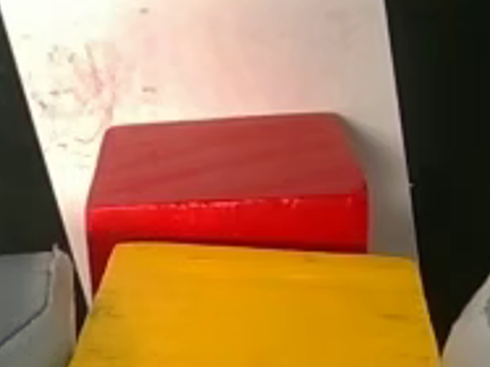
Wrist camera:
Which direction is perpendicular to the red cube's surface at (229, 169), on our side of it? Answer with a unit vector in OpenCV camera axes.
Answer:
(-0.03, -0.94, -0.35)
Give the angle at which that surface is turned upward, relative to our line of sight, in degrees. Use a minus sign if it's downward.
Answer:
70
